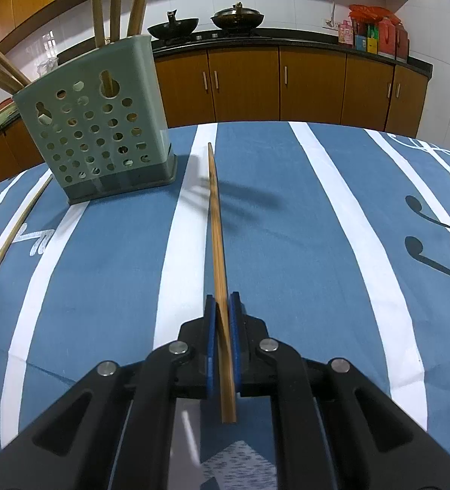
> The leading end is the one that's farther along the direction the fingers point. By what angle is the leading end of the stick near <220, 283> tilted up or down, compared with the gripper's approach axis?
34° up
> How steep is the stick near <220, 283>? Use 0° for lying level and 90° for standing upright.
1°
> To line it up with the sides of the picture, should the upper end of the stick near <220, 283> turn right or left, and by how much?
turn it 4° right
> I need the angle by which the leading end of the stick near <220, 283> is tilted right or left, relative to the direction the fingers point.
4° left
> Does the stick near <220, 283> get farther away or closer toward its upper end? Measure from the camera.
farther away
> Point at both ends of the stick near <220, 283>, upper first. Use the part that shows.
<211, 142> and <230, 422>
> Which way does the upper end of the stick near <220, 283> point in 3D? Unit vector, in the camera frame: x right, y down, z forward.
x=-0.07, y=-0.75, z=0.66
